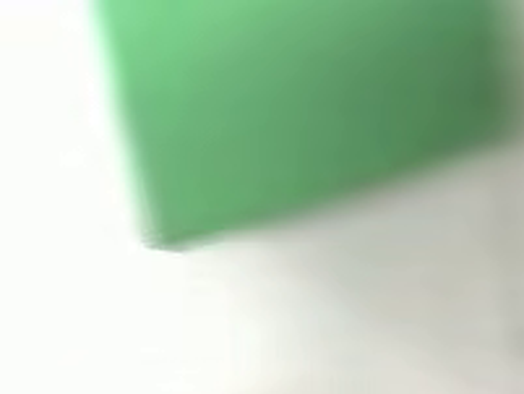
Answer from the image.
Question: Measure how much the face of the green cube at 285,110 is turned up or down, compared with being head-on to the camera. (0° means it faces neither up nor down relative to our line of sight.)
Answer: down by 8°

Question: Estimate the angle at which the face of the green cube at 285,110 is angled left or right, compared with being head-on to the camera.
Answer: right by 3°

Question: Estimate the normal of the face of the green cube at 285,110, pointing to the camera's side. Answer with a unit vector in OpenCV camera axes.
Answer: [0.03, 0.21, -0.98]

